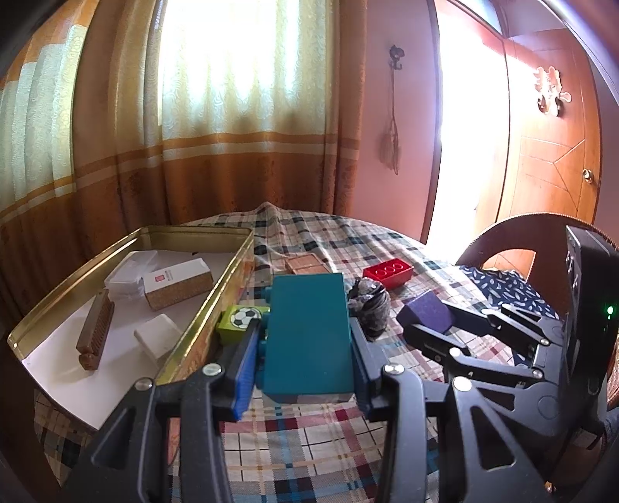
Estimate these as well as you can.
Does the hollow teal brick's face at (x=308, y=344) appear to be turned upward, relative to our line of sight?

Yes.

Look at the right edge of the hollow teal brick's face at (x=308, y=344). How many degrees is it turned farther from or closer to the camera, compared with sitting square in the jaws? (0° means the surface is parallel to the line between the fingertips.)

5 degrees closer.

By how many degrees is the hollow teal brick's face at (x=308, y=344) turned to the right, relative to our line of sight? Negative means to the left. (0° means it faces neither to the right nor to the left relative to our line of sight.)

-3

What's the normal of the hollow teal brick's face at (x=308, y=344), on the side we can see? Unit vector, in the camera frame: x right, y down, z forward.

(-0.04, -0.69, -0.73)

